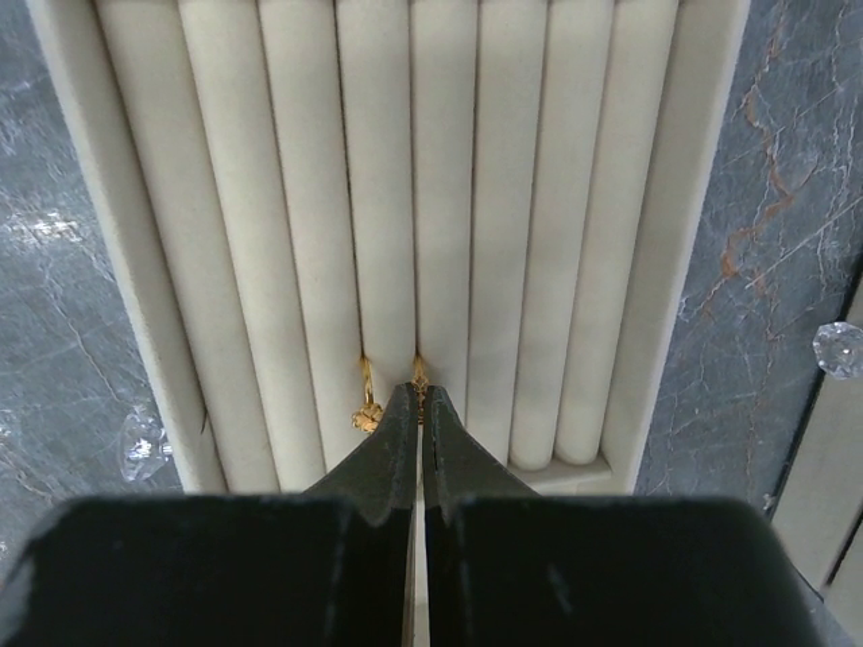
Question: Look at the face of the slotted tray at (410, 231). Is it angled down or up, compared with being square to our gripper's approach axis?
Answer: up

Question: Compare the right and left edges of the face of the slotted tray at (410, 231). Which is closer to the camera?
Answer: left

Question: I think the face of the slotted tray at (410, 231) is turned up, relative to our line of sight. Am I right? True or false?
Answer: false

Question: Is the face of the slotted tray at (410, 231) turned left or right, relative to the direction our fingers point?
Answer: right

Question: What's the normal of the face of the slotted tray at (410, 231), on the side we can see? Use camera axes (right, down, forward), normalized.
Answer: [0.17, 0.48, -0.86]

